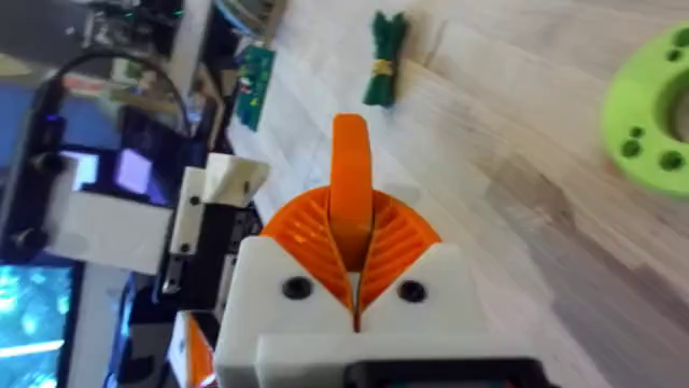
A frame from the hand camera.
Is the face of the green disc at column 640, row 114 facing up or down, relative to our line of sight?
up

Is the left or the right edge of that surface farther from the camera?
left

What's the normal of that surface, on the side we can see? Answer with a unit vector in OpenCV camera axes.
x=-0.85, y=-0.13, z=-0.50

